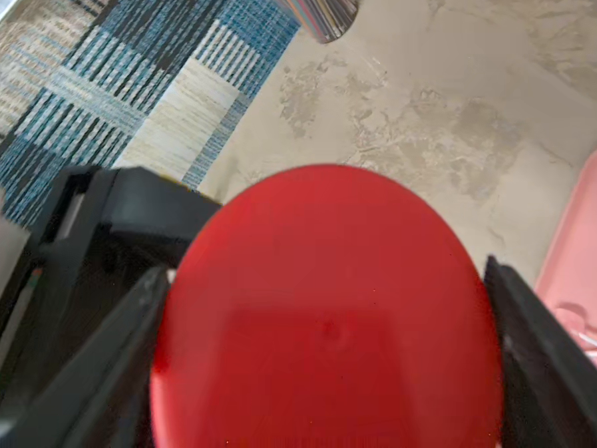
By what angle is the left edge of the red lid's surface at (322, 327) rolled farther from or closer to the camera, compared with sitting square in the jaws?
1 degree closer to the camera
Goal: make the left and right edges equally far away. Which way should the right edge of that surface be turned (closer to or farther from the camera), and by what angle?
0 degrees
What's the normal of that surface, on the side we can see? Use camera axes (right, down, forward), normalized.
[-0.04, -0.23, -0.97]
